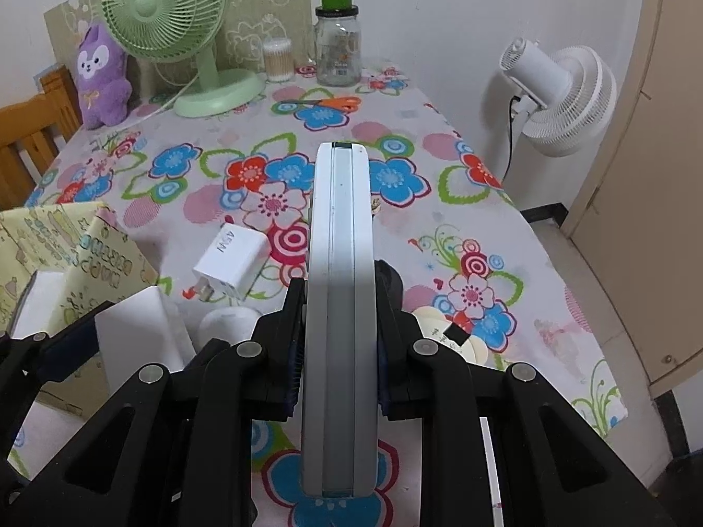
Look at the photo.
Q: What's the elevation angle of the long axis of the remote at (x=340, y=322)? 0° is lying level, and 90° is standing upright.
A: 10°
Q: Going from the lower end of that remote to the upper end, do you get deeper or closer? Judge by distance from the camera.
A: deeper
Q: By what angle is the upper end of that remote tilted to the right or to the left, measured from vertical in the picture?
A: to the right by 1°
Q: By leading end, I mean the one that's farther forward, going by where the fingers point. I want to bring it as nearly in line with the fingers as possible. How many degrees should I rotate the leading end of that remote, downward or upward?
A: turn it downward by 40°
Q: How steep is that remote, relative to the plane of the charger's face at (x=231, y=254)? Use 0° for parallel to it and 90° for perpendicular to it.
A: 10°
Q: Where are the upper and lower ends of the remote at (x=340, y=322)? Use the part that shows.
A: (x=341, y=142) and (x=337, y=498)
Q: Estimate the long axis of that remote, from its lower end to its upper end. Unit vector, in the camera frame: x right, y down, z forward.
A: x=-0.01, y=-0.91, z=0.42
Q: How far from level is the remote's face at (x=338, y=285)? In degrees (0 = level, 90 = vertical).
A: 12°
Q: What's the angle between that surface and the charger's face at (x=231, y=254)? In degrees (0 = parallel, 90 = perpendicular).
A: 11°
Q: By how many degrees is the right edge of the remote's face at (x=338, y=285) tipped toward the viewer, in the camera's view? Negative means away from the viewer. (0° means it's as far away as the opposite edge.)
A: -1
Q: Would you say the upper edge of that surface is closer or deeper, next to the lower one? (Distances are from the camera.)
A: deeper
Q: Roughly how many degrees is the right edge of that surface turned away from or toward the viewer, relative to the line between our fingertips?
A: 0°
